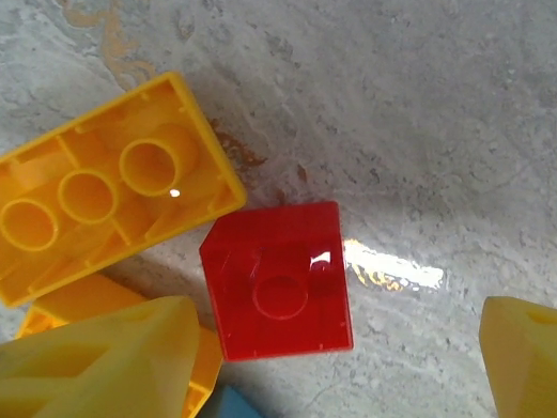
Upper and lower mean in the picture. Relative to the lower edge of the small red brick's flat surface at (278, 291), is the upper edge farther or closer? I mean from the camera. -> closer
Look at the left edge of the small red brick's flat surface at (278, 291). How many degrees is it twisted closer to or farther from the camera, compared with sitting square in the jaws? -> closer to the camera by 6°
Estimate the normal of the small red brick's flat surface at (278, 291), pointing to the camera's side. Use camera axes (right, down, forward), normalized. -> (-0.02, 0.38, -0.92)
